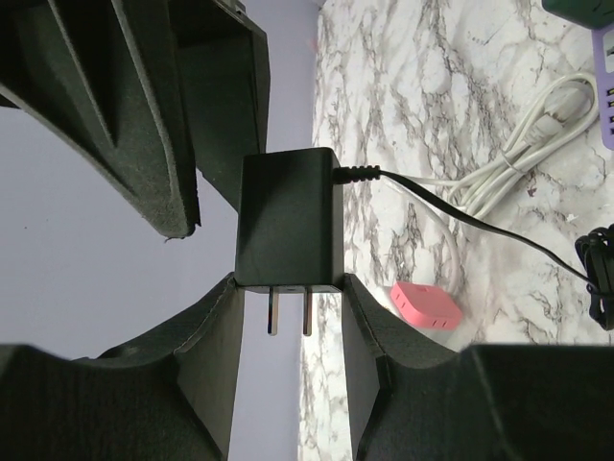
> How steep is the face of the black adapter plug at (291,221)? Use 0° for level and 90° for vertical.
48°.
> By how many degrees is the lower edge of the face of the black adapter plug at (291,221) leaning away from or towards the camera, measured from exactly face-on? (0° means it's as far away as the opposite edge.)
Towards the camera by 17°.
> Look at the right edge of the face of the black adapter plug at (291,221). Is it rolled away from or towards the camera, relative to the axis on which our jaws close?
Towards the camera.
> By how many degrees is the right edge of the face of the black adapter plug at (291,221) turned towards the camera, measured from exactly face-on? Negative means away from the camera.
19
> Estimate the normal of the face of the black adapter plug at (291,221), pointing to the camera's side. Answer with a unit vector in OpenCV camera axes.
[-0.28, -0.25, -0.93]
